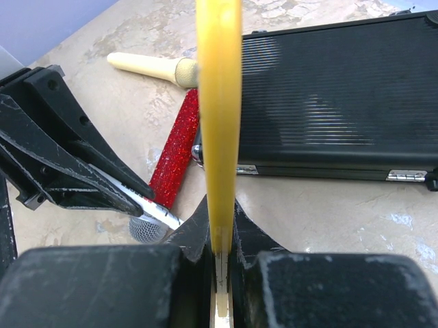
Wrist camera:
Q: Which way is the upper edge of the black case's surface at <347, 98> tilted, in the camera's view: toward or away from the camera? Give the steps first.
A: Normal (right, down, forward): [-0.31, -0.45, -0.84]
Result: Away from the camera
